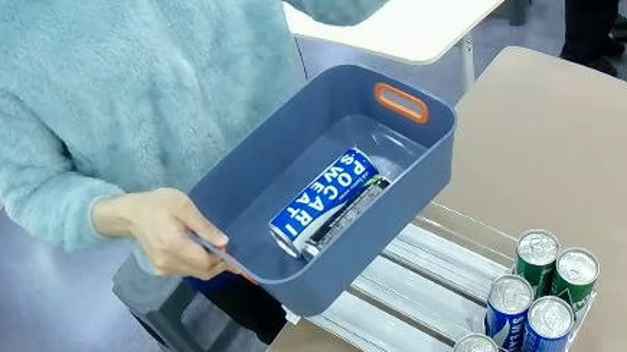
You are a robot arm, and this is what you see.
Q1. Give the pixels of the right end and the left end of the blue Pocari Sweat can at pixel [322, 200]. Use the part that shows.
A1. [368, 158] and [277, 242]

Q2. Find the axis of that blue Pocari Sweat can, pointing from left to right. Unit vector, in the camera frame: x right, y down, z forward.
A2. (0.71, -0.64, 0.28)

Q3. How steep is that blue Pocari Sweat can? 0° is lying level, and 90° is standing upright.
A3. 2 deg

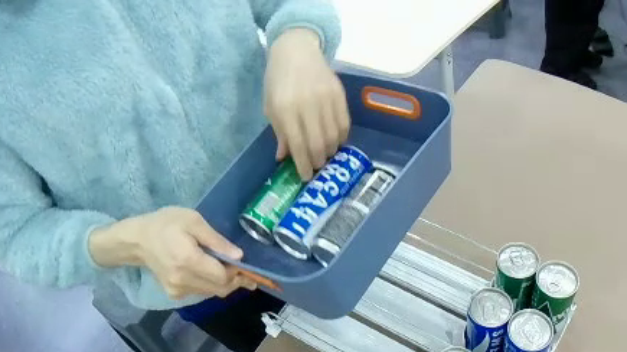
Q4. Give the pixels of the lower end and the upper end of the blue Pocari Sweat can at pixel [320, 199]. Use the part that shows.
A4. [281, 248] and [361, 150]

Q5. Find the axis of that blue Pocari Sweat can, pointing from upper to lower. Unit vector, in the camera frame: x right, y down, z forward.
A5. (-0.57, 0.68, -0.47)

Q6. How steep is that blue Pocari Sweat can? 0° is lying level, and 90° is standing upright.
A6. 0 deg

